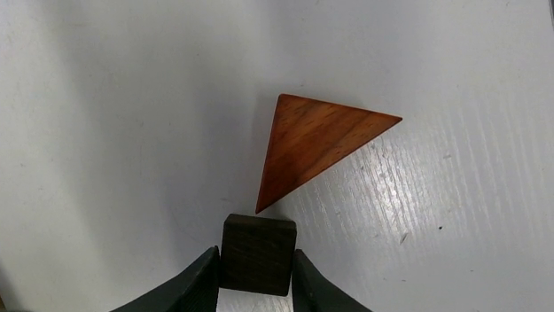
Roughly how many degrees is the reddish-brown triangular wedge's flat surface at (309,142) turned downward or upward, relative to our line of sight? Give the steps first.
Normal (right, down, forward): (-0.02, 0.07, -1.00)
Result: down by 2°
